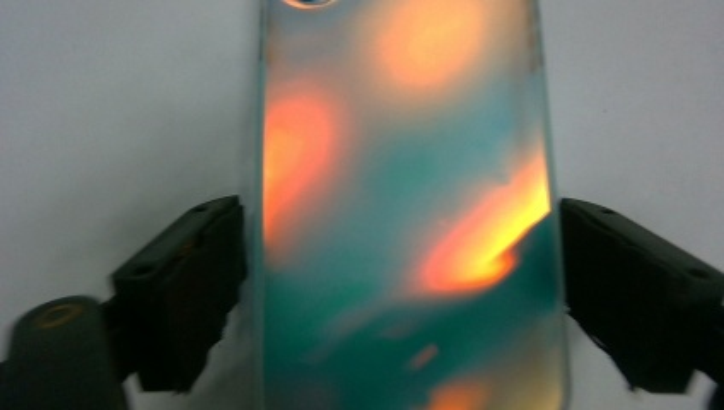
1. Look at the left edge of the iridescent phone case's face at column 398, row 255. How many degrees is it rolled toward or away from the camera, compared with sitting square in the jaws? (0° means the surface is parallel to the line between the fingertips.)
1° toward
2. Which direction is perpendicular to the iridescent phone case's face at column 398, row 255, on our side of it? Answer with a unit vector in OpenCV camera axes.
(0.02, -0.10, -0.99)
